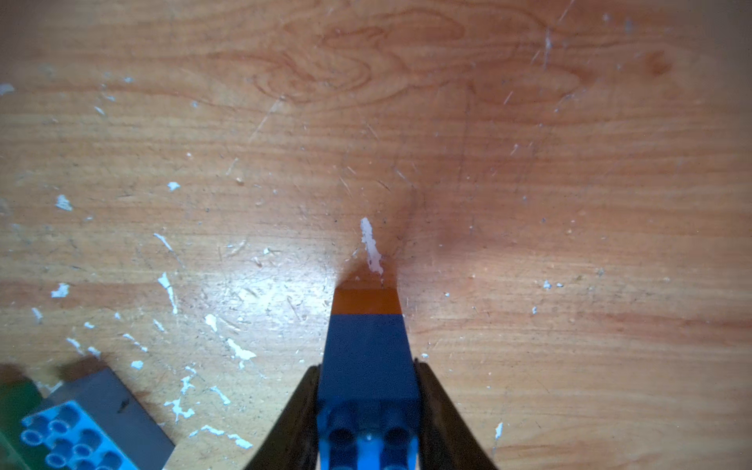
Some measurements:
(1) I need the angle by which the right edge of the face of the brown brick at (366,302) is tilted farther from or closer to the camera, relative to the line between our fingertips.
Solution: 1 degree farther from the camera
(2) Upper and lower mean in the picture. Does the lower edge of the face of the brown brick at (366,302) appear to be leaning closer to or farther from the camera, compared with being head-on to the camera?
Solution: Closer to the camera
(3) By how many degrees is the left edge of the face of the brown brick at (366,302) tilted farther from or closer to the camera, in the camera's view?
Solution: 2 degrees closer to the camera
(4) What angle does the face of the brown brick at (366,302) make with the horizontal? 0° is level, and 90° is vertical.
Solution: 86 degrees
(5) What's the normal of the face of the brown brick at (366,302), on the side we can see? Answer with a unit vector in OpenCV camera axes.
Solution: (0.04, -0.92, -0.40)
